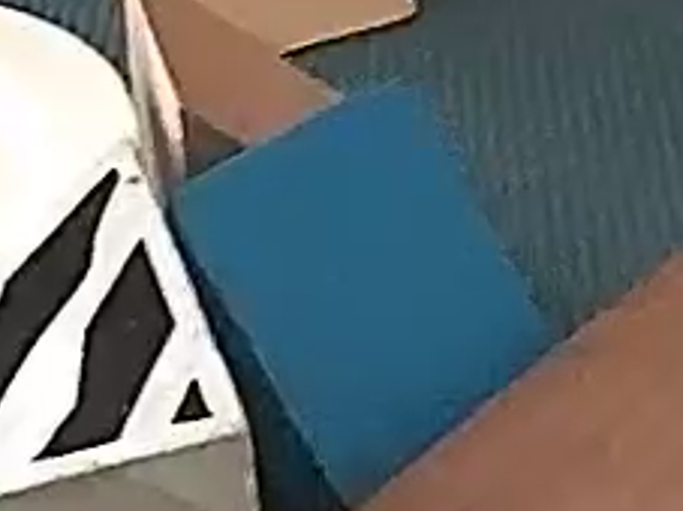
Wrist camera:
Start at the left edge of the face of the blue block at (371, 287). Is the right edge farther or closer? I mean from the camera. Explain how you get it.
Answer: Normal (right, down, forward): (0.39, -0.24, -0.89)
Result: farther
